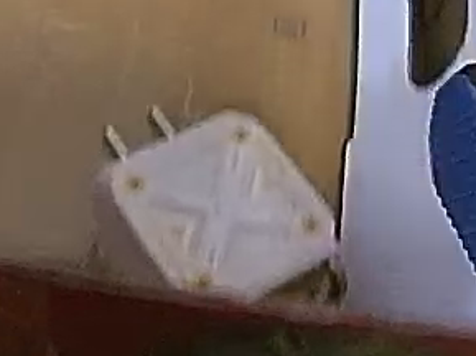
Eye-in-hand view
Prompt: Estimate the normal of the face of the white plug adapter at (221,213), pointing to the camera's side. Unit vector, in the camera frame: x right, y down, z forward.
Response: (0.17, -0.52, -0.84)

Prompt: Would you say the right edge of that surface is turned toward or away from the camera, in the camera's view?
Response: Away.

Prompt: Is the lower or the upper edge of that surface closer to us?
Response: The lower edge.

